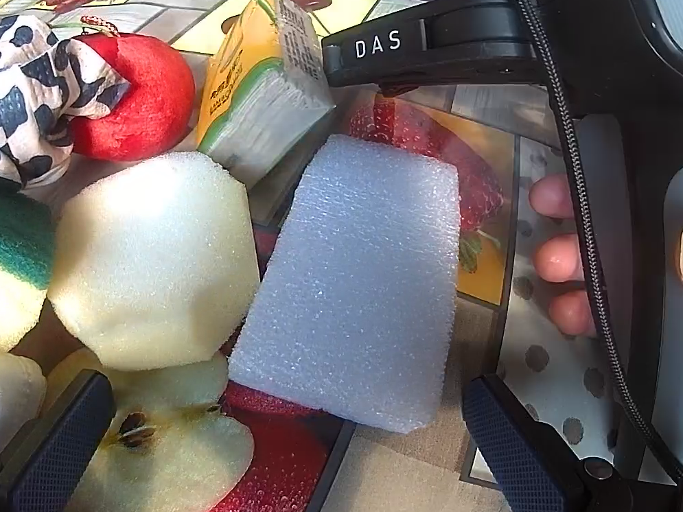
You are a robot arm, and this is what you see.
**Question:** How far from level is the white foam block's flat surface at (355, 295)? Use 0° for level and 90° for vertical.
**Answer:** 3°.

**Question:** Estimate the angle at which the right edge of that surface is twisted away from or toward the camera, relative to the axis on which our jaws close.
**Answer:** 1° away from the camera.

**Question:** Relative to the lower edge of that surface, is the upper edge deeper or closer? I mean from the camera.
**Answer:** Deeper.

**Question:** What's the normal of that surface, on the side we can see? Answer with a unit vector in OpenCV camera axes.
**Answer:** [0.14, -0.54, -0.83]

